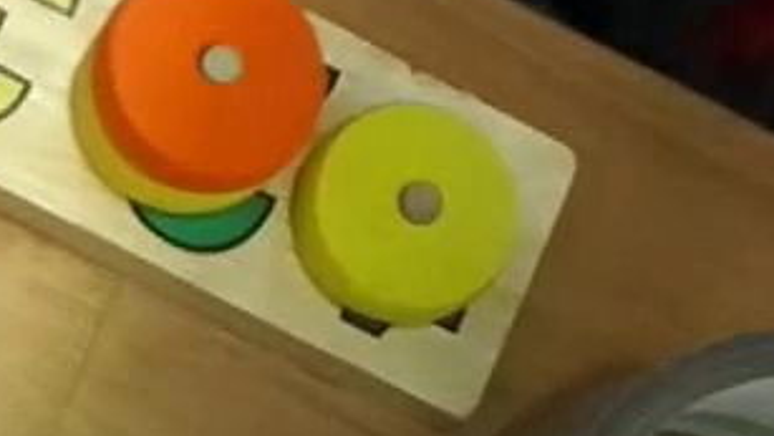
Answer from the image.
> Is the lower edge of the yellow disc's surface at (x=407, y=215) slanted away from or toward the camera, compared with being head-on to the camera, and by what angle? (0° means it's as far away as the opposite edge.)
17 degrees toward the camera
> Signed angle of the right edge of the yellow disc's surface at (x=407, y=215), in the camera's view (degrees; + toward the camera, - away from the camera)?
-24
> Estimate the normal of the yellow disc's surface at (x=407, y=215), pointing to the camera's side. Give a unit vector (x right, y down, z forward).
[0.39, -0.27, -0.88]
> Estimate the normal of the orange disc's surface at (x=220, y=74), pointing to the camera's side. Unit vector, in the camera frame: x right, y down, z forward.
[0.38, -0.22, -0.90]
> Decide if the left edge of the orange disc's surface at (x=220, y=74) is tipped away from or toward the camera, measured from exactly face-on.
toward the camera
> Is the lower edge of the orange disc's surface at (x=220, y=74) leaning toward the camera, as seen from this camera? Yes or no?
yes
